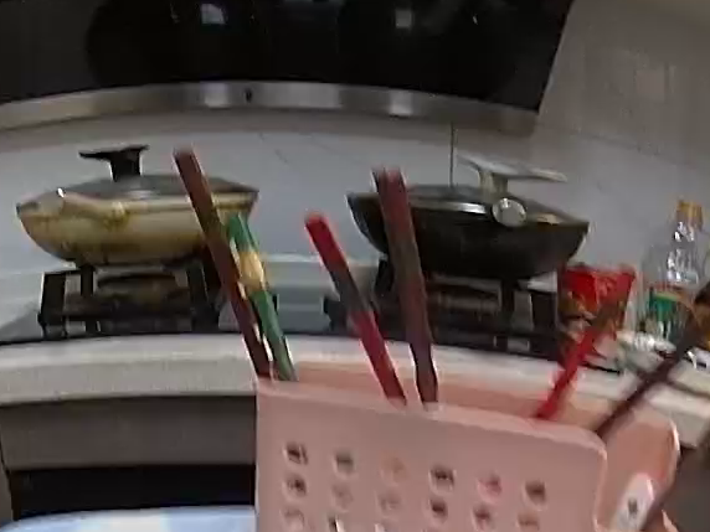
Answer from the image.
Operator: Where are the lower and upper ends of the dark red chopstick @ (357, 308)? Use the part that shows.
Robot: (399, 404) and (311, 214)
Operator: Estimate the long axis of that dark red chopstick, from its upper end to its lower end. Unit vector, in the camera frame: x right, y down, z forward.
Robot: [0.37, 0.90, 0.21]
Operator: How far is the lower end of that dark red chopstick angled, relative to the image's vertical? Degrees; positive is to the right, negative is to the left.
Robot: 25
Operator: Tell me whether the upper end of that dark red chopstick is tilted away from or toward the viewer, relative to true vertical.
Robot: toward
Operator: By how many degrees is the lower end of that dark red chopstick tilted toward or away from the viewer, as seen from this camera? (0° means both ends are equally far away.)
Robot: 16° away
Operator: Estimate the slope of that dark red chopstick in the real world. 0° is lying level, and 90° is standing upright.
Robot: 63°
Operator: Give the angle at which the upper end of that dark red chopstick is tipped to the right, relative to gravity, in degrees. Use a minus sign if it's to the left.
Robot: -26
